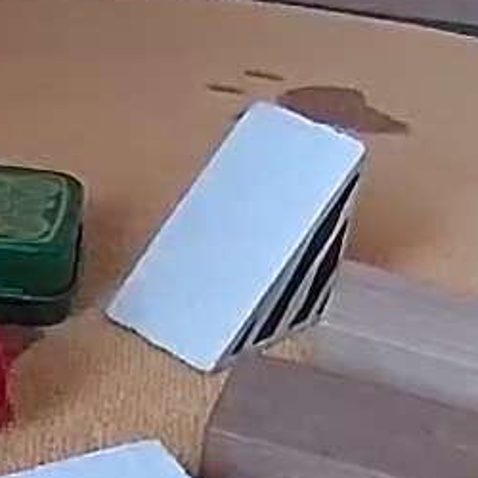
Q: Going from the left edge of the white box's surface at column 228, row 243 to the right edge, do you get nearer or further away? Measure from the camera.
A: nearer
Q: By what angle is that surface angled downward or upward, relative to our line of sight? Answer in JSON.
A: {"direction": "up", "degrees": 28}
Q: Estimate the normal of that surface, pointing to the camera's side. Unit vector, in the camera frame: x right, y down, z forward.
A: [-0.30, -0.45, -0.84]
